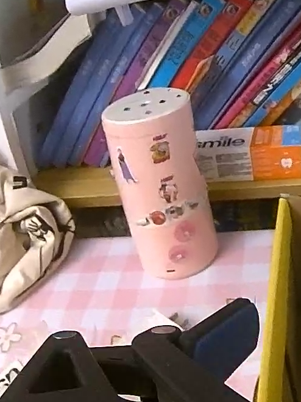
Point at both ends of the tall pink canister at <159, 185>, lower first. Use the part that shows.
<183, 277> and <142, 90>
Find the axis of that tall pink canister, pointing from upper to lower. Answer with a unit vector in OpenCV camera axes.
[0.22, 0.86, 0.46]
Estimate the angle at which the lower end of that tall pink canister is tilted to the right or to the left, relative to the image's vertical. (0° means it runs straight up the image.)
Right by 12 degrees
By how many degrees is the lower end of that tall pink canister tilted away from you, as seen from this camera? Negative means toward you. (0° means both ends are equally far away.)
27
